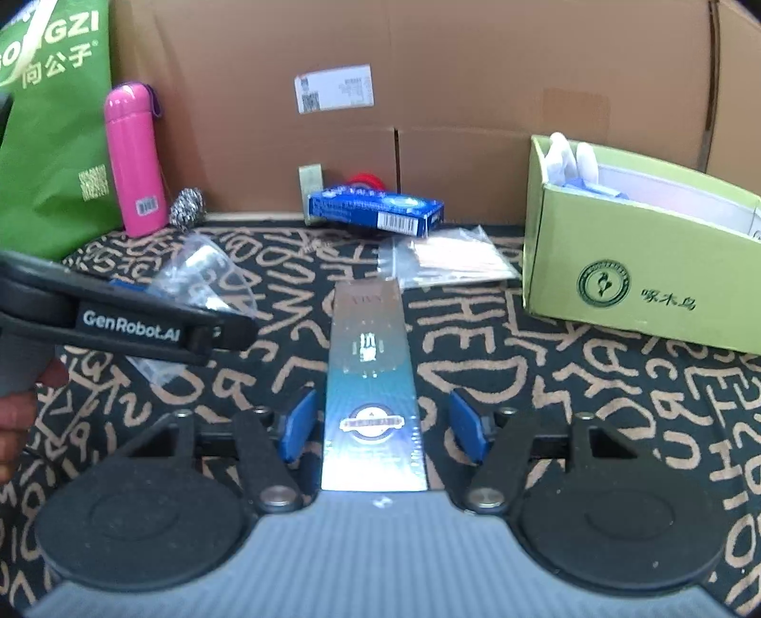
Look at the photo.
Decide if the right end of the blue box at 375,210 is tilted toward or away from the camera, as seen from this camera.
Toward
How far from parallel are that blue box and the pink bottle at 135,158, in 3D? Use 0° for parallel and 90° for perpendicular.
83°
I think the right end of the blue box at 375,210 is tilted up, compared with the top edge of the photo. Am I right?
No
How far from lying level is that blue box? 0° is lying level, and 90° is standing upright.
4°
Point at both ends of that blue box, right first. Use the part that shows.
442,222 and 308,200
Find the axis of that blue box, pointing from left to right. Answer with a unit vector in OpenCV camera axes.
x=0.94, y=0.24, z=-0.25
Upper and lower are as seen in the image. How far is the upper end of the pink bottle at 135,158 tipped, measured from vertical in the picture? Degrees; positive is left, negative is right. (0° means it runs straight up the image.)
7
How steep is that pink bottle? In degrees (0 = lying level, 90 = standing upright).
81°
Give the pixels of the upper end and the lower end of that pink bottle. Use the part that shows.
129,82 and 148,235
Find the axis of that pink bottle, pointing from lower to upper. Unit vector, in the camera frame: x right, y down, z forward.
x=-0.03, y=-0.88, z=-0.48
